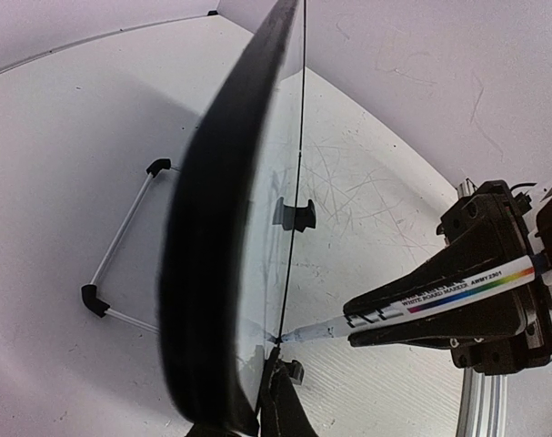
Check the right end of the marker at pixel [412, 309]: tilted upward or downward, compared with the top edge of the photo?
Up.
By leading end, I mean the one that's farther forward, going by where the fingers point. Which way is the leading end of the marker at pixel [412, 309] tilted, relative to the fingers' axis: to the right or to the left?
Left.
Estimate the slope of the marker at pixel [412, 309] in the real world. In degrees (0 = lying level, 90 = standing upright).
59 degrees.
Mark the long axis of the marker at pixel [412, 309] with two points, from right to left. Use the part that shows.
[541, 262] and [281, 338]
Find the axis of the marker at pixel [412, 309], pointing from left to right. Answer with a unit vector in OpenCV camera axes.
x=0.84, y=-0.33, z=-0.43
